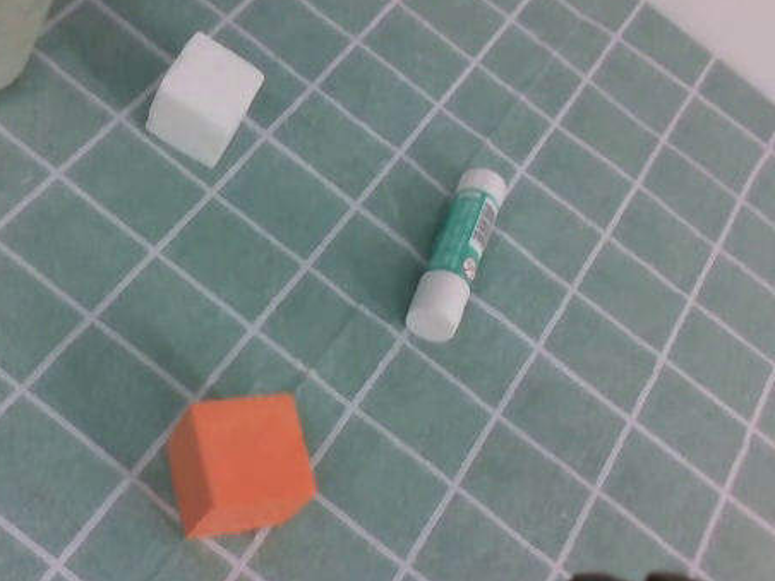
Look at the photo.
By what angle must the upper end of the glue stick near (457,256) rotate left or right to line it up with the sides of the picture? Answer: Turn it left by 21°.
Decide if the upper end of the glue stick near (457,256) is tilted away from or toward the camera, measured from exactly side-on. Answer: Away.
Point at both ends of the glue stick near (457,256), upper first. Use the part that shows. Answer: (490,170) and (425,339)
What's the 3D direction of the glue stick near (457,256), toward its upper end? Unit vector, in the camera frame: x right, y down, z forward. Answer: (0.29, -0.72, 0.63)
